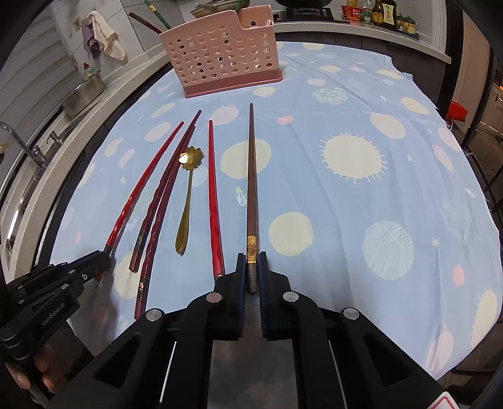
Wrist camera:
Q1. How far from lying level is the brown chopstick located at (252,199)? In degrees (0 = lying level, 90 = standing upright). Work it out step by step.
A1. Ends: upper (251,103); lower (252,295)
Axis, lower to upper (right, down, forward): [0.00, -0.82, 0.58]
Up: [-0.20, -0.52, -0.83]
Result: 3 degrees

